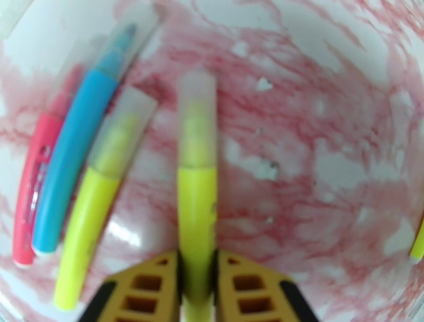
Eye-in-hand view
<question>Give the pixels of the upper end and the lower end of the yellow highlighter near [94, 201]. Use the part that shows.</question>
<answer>[143, 92] and [63, 310]</answer>
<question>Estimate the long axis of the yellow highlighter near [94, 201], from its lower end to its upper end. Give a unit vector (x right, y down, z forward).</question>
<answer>x=0.44, y=-0.90, z=0.00</answer>
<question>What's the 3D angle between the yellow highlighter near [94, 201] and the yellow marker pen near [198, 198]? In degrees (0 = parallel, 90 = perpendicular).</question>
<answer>26°</answer>
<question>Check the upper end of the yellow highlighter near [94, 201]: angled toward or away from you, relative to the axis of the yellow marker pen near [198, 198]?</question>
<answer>toward</answer>
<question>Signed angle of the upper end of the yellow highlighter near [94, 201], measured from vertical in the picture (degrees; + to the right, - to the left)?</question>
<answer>20</answer>
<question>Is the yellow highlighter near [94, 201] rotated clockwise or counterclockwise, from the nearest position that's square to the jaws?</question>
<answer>CW</answer>
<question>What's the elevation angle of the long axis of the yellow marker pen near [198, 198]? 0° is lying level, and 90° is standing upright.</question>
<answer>4°</answer>
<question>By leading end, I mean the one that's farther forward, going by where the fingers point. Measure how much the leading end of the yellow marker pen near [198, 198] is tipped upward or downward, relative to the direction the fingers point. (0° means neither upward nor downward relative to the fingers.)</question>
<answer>up by 61°</answer>
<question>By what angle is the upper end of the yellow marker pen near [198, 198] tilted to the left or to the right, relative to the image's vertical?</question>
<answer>right by 1°</answer>
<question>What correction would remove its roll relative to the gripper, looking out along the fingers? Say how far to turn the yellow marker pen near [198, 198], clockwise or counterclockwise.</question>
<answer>turn it CCW by 1°</answer>
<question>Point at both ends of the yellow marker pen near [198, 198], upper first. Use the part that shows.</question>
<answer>[199, 70] and [196, 321]</answer>
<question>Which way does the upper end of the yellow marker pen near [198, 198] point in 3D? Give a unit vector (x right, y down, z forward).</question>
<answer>x=0.01, y=-1.00, z=0.00</answer>
